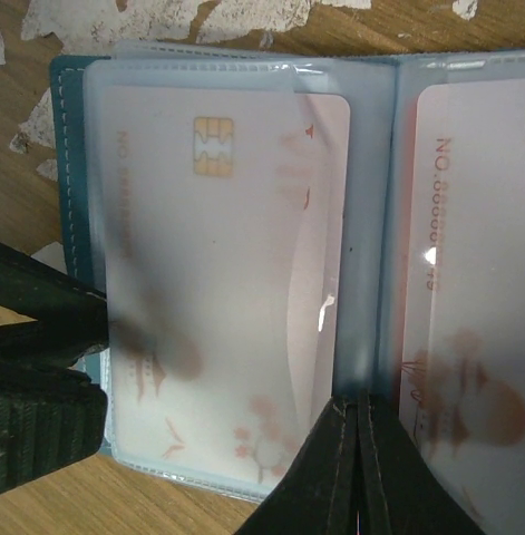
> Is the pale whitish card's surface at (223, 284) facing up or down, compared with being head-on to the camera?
down
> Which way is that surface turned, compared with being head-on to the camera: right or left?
left
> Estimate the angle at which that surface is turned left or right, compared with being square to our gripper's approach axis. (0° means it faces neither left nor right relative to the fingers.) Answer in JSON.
{"direction": "left", "degrees": 15}
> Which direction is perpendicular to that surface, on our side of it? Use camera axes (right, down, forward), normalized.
(-0.45, 0.19, -0.87)
